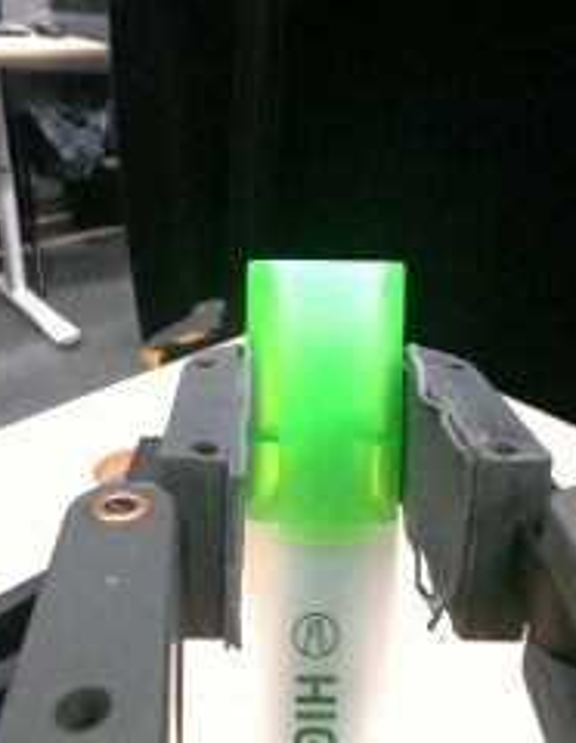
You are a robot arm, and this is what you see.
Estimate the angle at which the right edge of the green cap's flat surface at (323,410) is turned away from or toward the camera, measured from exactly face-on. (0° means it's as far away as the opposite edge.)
Away by 4 deg.
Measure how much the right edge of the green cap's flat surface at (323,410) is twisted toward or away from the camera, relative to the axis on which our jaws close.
Toward by 1 deg.
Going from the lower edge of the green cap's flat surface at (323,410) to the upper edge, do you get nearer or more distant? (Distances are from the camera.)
Nearer.
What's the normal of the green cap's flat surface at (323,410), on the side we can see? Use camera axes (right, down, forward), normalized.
x=0.01, y=0.09, z=-1.00
